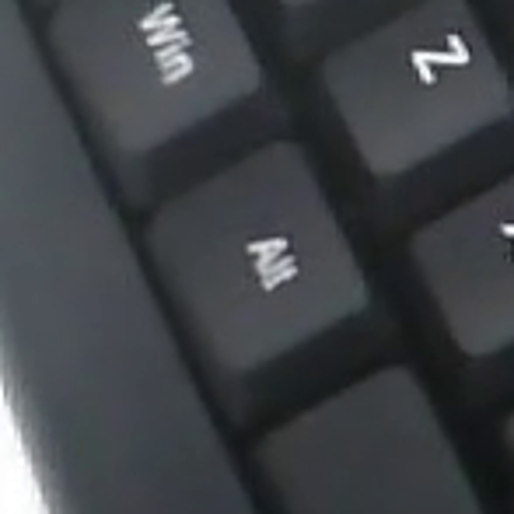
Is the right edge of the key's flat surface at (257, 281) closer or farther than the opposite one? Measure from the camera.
Closer
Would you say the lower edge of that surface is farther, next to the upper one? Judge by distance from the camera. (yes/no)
No
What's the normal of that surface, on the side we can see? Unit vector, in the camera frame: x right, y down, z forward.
[-0.49, -0.32, -0.81]
